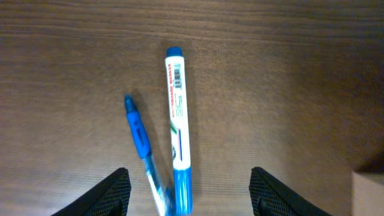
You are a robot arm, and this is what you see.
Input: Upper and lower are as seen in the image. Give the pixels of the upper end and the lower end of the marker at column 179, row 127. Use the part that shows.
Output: column 174, row 47 and column 184, row 214
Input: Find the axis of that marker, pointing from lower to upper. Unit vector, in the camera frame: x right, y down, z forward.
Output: [-0.06, -1.00, 0.00]
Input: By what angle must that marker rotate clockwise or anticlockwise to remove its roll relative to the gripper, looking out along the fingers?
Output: Turn it clockwise by 4 deg.
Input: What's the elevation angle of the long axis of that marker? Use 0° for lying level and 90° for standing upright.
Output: 0 deg.
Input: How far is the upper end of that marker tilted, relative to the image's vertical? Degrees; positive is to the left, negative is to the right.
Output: 3
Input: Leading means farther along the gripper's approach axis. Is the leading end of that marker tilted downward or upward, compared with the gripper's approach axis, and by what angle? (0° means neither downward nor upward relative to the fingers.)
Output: Up by 64 deg.
